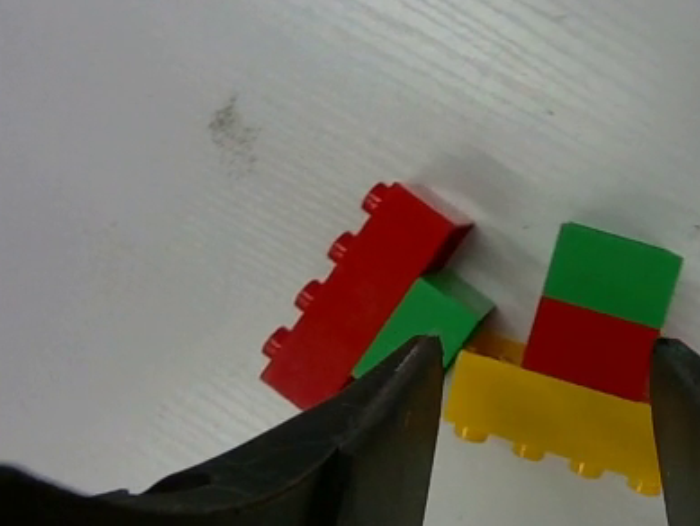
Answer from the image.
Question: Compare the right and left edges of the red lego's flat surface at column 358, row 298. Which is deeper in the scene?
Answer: Left

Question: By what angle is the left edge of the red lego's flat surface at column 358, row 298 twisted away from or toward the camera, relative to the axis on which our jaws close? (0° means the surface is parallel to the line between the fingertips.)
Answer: Away by 3°

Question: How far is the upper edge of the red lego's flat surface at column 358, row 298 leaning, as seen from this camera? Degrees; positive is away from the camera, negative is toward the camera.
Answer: -7

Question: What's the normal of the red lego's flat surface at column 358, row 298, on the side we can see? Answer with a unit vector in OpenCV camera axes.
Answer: (-0.34, 0.07, -0.94)

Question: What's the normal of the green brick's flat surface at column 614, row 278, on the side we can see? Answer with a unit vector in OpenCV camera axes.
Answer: (-0.34, 0.07, -0.94)

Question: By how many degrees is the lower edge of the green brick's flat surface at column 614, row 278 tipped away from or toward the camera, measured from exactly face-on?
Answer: Away by 5°

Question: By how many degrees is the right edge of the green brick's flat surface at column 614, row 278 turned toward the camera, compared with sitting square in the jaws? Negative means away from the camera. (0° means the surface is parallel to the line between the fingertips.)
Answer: 4

